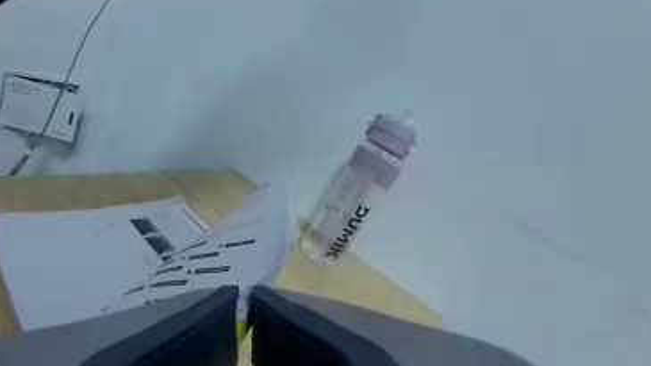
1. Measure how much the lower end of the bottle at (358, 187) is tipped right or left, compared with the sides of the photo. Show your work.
Ends: lower (311, 259); upper (402, 112)
Result: left by 32 degrees
